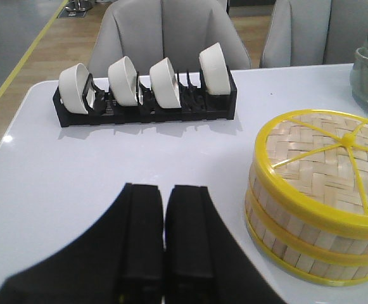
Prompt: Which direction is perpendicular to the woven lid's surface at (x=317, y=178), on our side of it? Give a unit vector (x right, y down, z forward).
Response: (-0.11, -0.68, -0.72)

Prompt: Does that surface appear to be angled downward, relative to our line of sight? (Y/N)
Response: N

